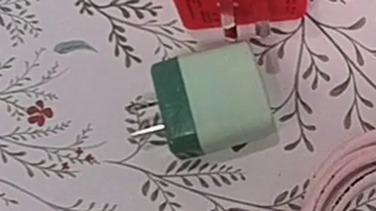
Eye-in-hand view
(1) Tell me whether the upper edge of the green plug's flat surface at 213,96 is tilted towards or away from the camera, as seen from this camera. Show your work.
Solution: Normal (right, down, forward): [-0.13, -0.25, -0.96]
Result: away
